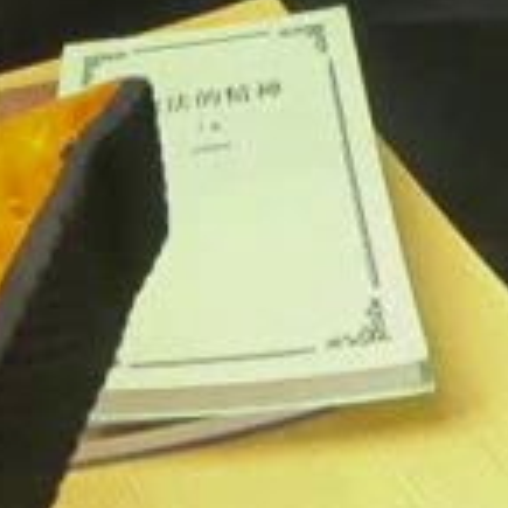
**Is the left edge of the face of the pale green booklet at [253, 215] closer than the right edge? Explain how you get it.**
Normal (right, down, forward): (-0.32, -0.50, -0.81)
Result: No.

